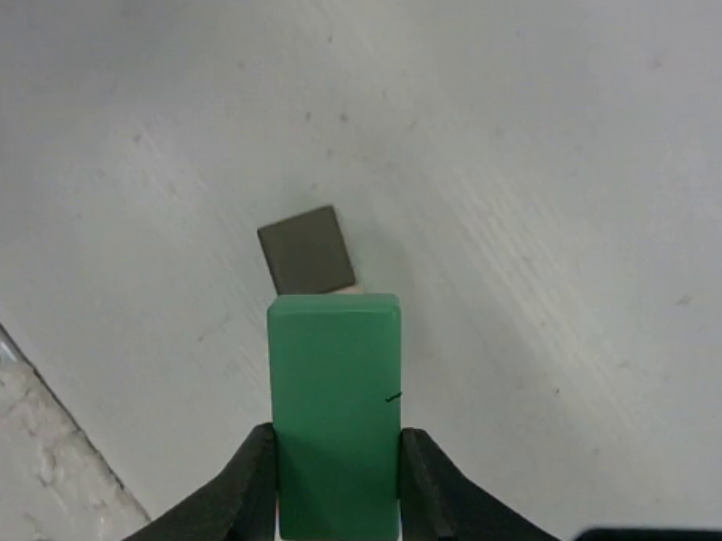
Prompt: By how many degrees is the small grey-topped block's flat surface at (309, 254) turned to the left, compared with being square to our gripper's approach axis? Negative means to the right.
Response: 4

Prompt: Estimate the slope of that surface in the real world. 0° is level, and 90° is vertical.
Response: 1 degree

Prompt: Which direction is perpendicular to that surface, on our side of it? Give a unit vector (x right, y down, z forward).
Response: (-0.04, 0.01, -1.00)

